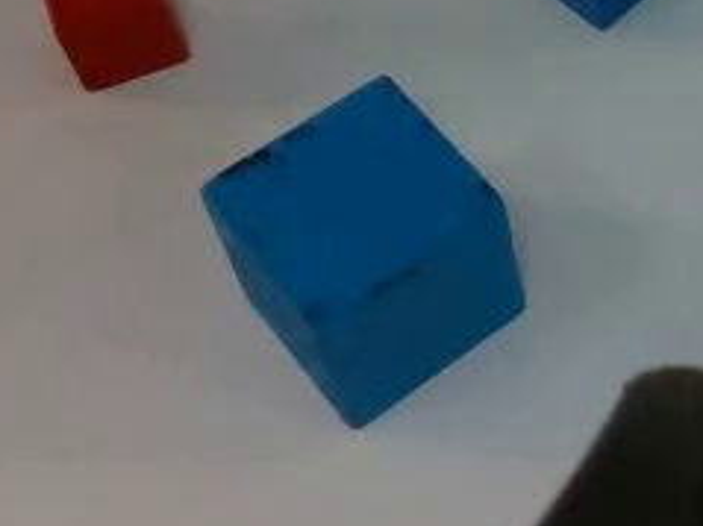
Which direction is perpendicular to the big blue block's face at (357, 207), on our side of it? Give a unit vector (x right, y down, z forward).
x=-0.20, y=-0.53, z=-0.82

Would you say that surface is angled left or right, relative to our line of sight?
left

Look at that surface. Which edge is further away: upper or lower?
upper

